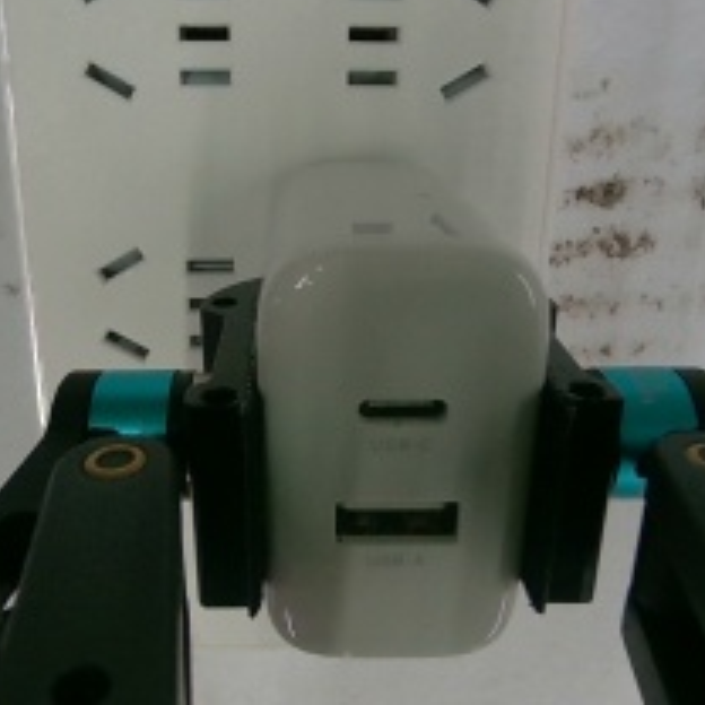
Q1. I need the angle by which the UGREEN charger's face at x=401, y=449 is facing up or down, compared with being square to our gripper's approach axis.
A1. Up by 1 degree.

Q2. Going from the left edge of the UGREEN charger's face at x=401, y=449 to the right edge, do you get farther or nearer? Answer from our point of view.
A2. Farther.

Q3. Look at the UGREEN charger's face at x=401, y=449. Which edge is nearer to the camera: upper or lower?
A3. Upper.

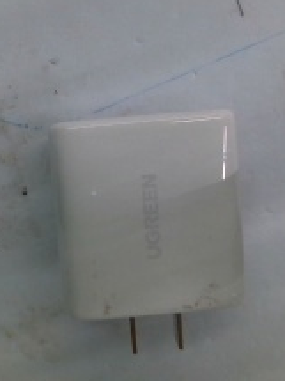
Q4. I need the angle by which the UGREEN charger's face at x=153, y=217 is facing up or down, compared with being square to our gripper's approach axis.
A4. Up by 15 degrees.

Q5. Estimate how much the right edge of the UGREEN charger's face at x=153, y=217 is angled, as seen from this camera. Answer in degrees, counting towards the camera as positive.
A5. -7

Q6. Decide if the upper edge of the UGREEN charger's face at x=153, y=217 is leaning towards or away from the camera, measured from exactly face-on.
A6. Towards.

